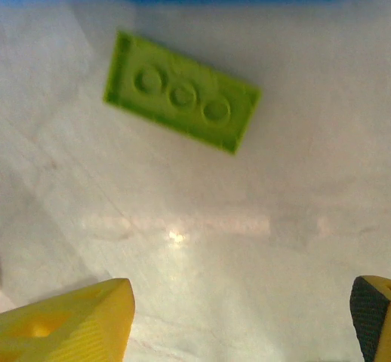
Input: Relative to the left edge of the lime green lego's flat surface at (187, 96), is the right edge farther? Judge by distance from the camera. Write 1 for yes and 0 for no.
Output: 0
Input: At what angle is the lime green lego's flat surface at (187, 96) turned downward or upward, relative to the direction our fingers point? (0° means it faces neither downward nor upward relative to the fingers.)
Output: 6 deg upward.
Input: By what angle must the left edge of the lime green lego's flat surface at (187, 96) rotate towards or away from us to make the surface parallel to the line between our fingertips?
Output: Turn it 1 deg towards us.
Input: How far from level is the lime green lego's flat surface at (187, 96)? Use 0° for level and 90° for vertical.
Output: 3 deg.
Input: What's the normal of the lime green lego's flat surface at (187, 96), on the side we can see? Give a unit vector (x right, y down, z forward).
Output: [-0.16, 0.34, -0.93]
